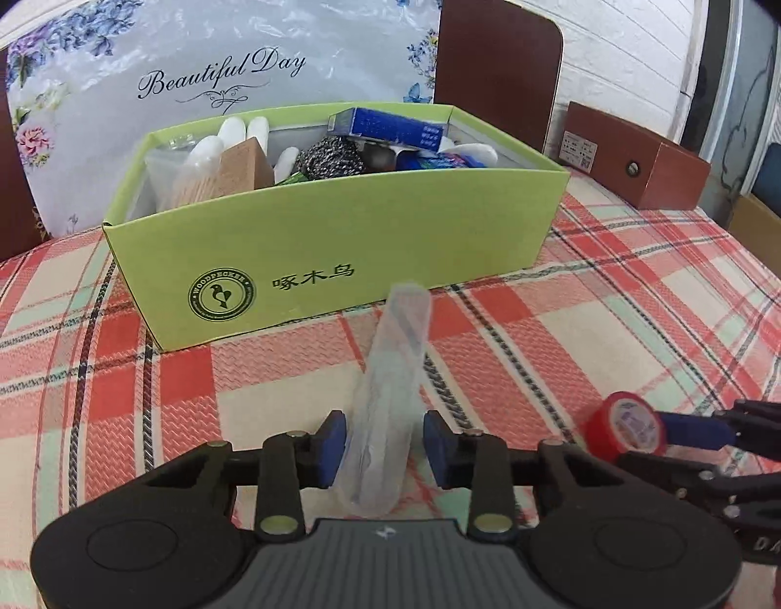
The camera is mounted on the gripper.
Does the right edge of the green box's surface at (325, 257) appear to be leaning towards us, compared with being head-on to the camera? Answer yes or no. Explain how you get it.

Normal (right, down, forward): x=0.41, y=0.67, z=-0.63
Result: no

